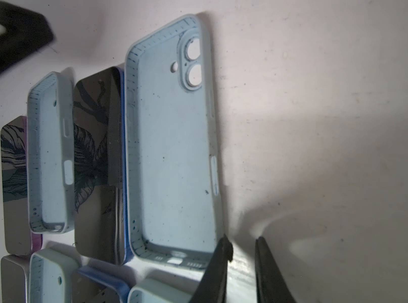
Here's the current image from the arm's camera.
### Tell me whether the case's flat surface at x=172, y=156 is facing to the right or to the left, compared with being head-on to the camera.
left

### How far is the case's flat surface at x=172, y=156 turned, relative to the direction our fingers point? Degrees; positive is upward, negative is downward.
29

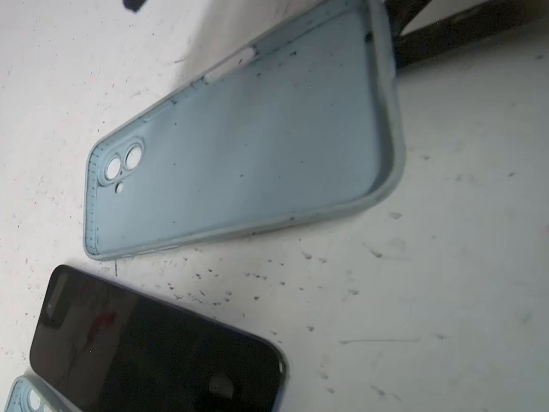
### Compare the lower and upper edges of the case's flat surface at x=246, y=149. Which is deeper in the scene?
upper

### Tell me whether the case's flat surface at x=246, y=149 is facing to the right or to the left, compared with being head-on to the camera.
left

